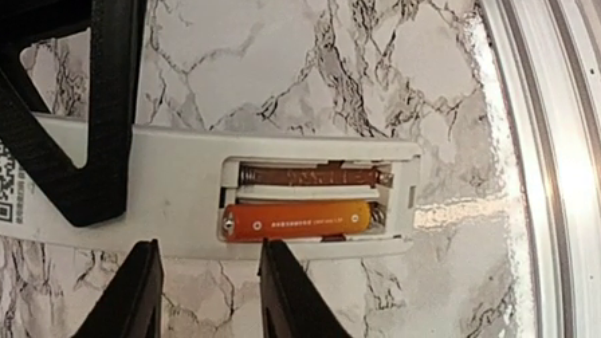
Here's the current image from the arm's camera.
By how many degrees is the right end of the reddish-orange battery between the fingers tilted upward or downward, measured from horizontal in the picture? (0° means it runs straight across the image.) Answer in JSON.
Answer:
{"direction": "up", "degrees": 4}
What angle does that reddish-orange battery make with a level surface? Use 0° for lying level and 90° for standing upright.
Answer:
34°
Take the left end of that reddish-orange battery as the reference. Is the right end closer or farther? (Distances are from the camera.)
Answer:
farther
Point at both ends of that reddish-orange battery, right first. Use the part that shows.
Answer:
(371,214) and (221,224)
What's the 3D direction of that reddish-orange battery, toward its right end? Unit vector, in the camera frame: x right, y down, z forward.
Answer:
(0.92, -0.02, 0.40)
